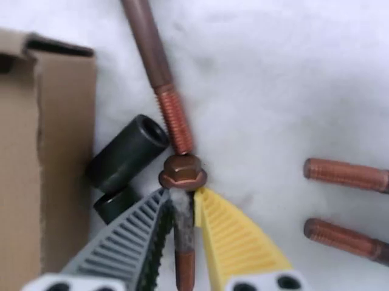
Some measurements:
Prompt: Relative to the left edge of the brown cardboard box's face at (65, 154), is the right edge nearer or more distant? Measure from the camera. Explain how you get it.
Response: Normal (right, down, forward): x=0.99, y=0.15, z=-0.06
Result: more distant

